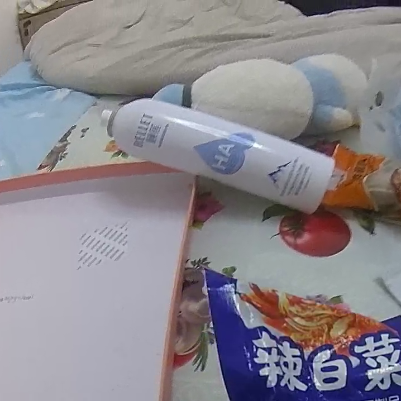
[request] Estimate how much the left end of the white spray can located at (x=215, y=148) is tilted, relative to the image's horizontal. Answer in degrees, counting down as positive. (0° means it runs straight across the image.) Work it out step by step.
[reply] Ends: left (x=102, y=113); right (x=326, y=192)
Result: -20
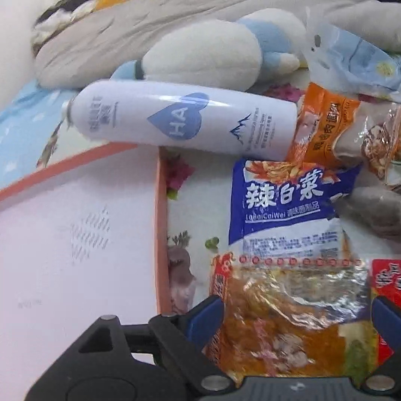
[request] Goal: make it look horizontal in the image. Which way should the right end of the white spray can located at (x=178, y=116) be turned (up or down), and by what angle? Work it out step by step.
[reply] Ends: right (x=293, y=136); left (x=64, y=110)
Result: turn it 6° up
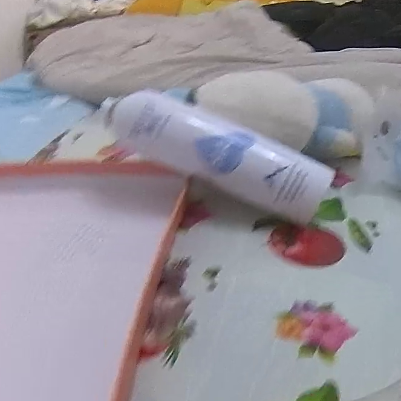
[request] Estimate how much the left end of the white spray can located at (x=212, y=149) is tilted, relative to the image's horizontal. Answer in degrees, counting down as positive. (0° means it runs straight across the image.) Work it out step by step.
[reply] Ends: left (x=103, y=102); right (x=320, y=203)
Result: -25
